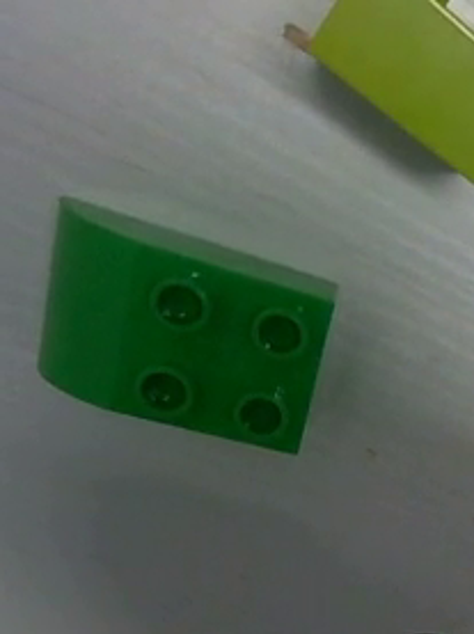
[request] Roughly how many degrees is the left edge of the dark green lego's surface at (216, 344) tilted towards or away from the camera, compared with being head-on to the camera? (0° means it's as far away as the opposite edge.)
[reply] 7 degrees away from the camera
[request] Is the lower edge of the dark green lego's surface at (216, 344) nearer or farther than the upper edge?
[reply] farther
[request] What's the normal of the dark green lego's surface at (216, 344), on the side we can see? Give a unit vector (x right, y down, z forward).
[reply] (-0.10, 0.19, -0.98)
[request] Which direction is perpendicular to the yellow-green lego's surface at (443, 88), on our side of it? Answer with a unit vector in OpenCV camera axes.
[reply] (-0.11, 0.25, -0.96)
